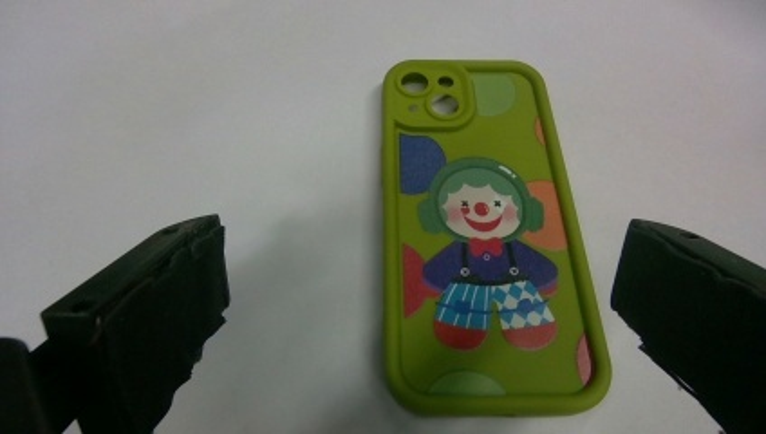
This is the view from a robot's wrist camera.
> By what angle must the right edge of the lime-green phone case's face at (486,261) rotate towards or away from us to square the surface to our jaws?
0 degrees
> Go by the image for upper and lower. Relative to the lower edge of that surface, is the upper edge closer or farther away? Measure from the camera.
farther away
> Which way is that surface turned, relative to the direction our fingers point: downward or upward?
up
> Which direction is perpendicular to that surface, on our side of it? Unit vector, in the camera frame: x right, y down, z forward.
(0.00, -0.43, -0.90)
